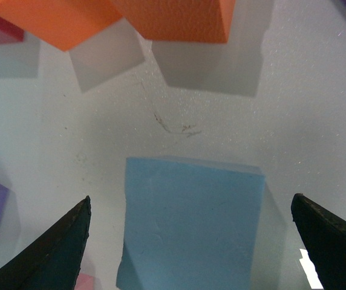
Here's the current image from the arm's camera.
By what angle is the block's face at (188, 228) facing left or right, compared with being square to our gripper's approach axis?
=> 23° left
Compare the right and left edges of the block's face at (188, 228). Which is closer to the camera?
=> The right edge
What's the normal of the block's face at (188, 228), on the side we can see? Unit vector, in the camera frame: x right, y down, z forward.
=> [-0.29, -0.03, -0.96]
